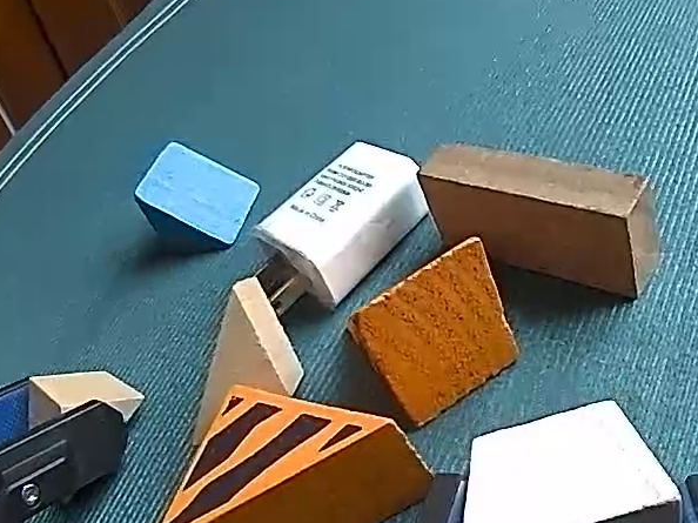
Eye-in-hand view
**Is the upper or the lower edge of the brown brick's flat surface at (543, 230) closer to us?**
upper

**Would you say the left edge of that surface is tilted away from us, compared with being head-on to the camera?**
yes

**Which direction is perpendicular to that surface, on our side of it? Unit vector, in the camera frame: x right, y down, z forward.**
(-0.62, 0.65, -0.45)

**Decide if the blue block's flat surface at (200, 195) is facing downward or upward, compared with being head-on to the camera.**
up

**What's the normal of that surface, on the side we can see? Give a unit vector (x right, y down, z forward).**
(0.37, -0.53, -0.76)

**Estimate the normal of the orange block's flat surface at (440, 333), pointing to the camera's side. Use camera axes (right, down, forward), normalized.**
(0.37, 0.51, -0.77)

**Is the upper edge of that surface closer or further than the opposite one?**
closer

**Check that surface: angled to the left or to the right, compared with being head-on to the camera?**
right

